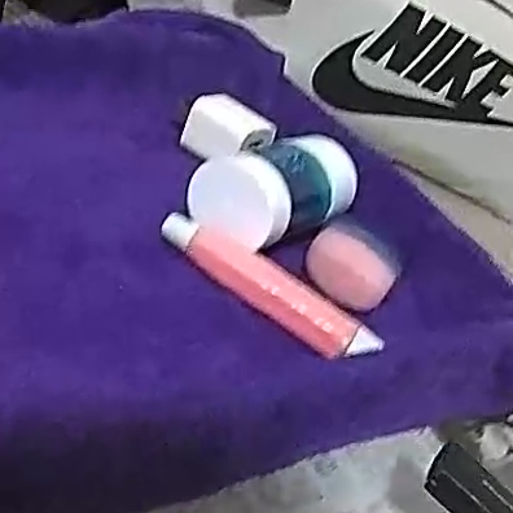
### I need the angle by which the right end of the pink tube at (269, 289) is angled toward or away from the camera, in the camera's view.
6° toward.

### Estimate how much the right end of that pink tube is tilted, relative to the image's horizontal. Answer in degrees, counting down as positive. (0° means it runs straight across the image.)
34

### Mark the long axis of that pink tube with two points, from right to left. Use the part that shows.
(370, 362) and (164, 222)

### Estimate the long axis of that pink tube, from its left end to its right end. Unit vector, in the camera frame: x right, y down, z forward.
x=0.84, y=0.53, z=-0.14

